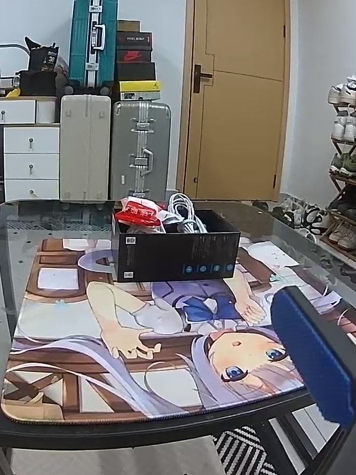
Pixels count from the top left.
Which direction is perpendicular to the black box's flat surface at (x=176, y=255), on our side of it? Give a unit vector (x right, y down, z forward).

x=0.27, y=0.37, z=-0.89

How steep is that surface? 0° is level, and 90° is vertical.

89 degrees

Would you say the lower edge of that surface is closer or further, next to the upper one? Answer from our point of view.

further

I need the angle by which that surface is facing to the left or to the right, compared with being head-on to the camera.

17 degrees right

